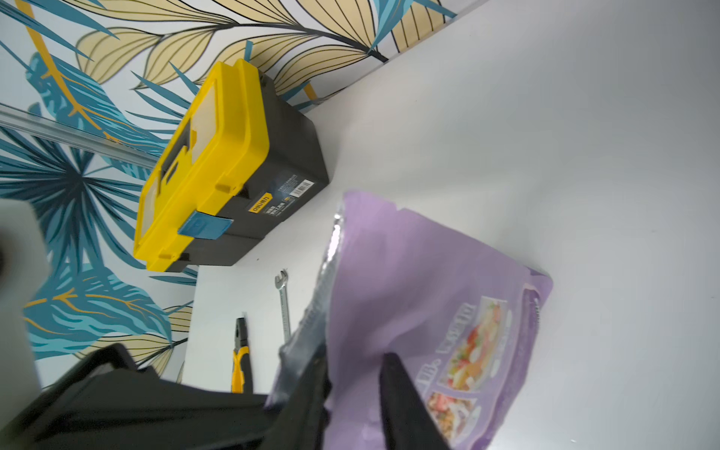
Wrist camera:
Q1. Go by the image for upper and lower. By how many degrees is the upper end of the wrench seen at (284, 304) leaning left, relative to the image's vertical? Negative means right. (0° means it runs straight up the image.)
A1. 7

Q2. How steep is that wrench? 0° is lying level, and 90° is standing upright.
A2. 1 degree.

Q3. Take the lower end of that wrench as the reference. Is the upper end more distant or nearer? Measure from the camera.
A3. More distant.

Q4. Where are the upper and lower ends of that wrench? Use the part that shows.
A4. (280, 269) and (288, 342)

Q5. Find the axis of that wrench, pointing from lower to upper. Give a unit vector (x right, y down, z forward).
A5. (-0.24, -0.89, 0.38)

